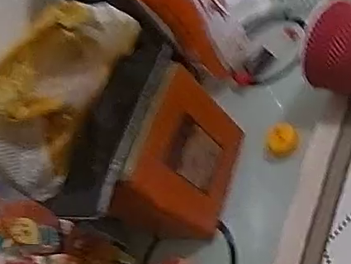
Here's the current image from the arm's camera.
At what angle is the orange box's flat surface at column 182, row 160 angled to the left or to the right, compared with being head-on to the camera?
To the right by 47 degrees
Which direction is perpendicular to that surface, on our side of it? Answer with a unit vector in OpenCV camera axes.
(0.72, -0.04, -0.69)
